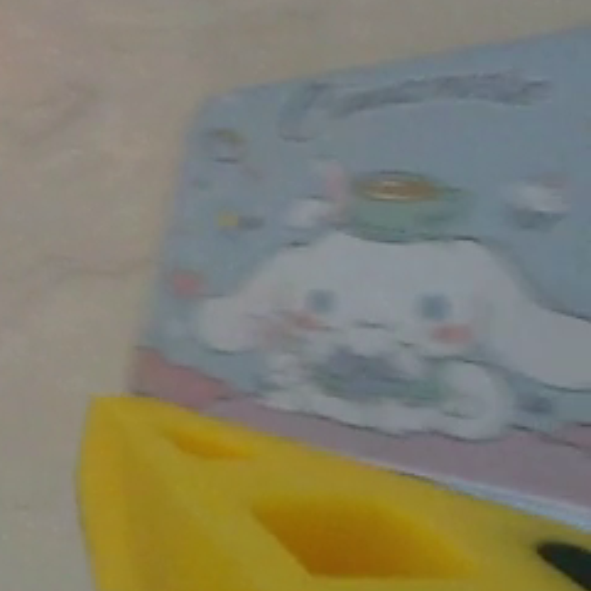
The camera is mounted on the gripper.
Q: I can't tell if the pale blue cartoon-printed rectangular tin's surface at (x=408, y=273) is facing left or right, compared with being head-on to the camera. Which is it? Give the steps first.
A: Normal (right, down, forward): [-0.58, -0.30, -0.76]
Result: left
